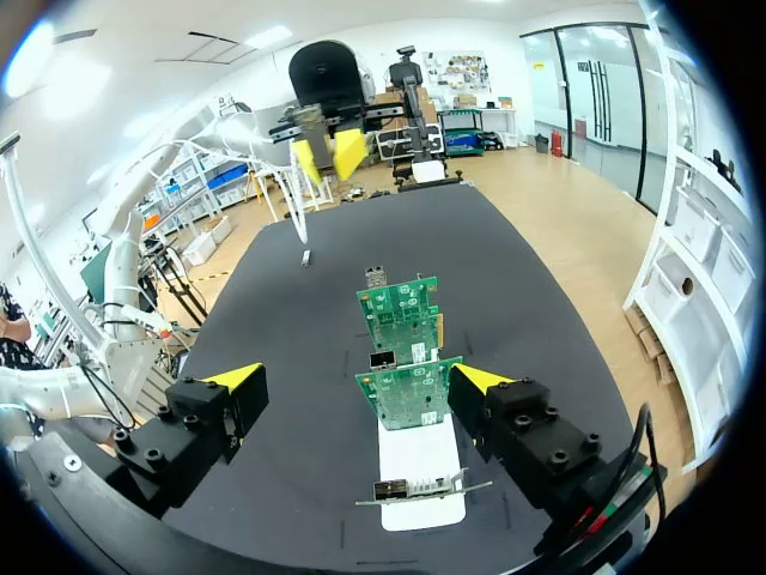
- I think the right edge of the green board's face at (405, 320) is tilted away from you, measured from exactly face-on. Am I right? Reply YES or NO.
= YES
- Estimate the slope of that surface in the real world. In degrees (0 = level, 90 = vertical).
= 88 degrees.
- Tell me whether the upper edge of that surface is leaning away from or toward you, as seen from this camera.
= Toward.
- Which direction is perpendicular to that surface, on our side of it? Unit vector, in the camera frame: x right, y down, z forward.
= x=0.08, y=0.63, z=-0.77
